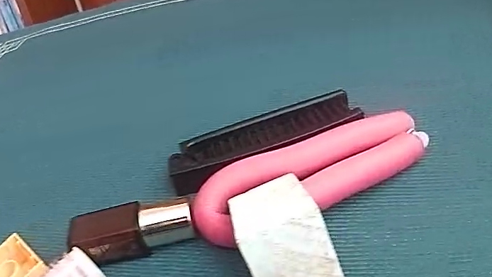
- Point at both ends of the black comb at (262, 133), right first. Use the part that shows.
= (358, 99) and (166, 170)
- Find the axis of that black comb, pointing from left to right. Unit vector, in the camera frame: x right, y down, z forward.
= [0.93, -0.35, 0.15]
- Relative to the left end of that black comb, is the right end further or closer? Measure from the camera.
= Further.
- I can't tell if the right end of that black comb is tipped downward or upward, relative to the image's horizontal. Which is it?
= Upward.
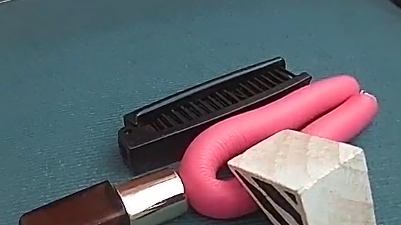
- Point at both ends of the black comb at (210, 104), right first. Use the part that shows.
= (303, 62) and (119, 152)
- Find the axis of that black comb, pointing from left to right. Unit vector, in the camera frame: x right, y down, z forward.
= [0.77, -0.39, 0.50]
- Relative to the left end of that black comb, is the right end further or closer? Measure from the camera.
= Further.
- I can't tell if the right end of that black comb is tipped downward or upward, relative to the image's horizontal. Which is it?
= Upward.
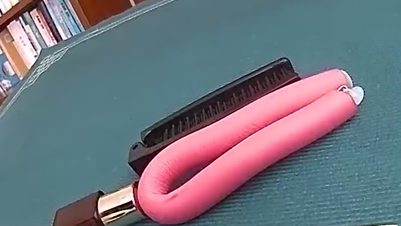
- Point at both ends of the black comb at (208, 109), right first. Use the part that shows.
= (294, 65) and (124, 156)
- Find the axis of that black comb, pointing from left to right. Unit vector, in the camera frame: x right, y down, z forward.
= [0.88, -0.46, -0.12]
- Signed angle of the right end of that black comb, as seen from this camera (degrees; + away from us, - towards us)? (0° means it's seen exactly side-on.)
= -6
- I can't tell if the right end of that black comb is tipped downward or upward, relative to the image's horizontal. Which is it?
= Upward.
